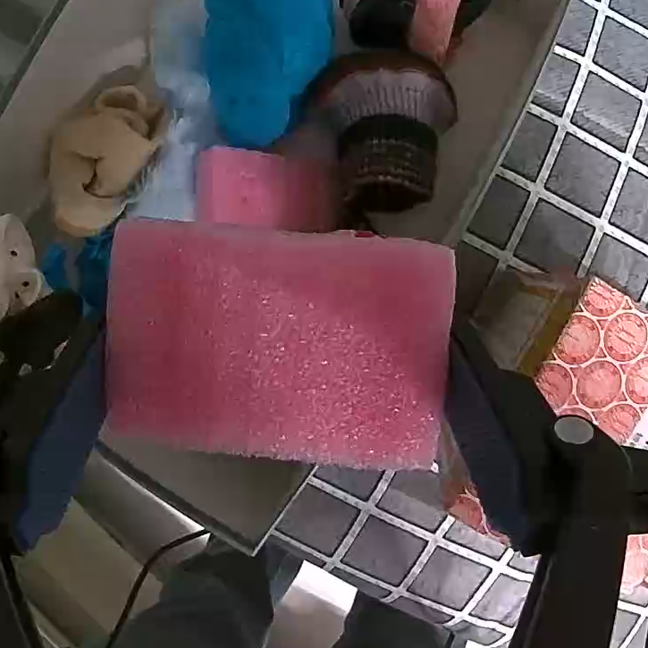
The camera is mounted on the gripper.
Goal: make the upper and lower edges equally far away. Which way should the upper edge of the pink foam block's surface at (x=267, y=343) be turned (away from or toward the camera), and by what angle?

Turn it 6 deg away from the camera.

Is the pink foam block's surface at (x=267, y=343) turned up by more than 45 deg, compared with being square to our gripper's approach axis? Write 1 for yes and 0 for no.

0

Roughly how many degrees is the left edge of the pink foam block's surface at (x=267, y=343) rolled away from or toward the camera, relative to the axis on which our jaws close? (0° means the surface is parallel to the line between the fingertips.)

6 deg away from the camera.

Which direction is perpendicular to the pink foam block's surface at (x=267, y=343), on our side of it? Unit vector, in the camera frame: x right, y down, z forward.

x=-0.01, y=0.07, z=-1.00

